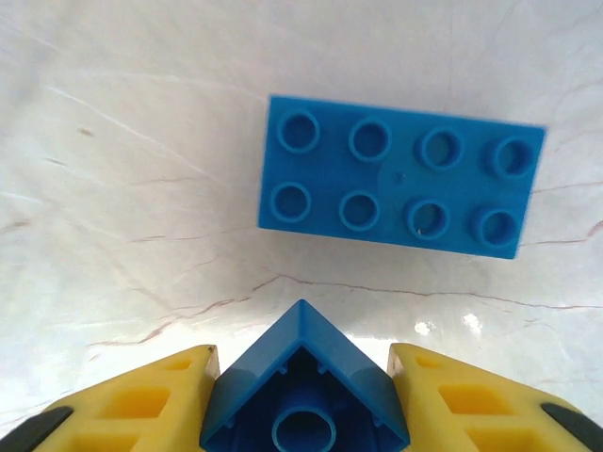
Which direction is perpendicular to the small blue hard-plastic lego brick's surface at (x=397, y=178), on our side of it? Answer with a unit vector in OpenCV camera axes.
[-0.06, 0.21, -0.98]
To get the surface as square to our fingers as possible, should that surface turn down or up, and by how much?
turn it down by 14°
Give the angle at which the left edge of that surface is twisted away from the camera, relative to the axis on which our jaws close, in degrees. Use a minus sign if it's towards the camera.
4
